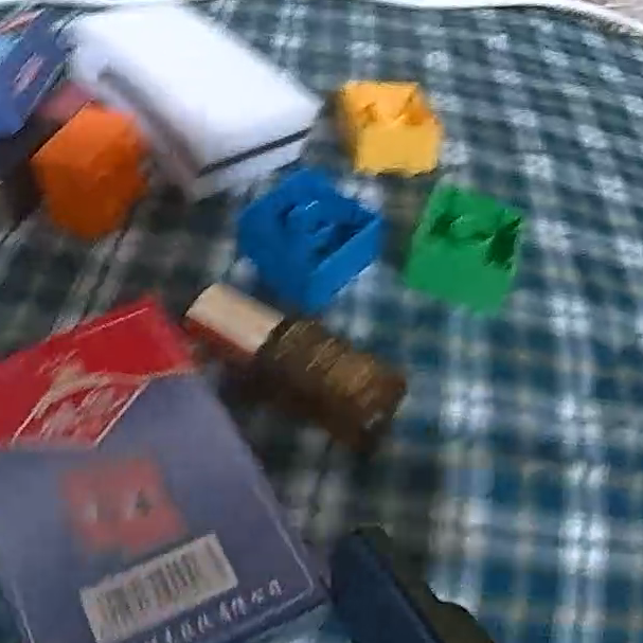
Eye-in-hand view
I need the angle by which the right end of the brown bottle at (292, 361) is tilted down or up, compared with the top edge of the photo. down by 31 degrees
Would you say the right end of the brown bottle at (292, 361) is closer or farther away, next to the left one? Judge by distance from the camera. closer
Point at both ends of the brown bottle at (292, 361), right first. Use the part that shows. (390, 421) and (193, 302)
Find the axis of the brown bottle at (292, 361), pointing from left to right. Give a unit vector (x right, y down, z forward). (0.84, 0.46, -0.28)
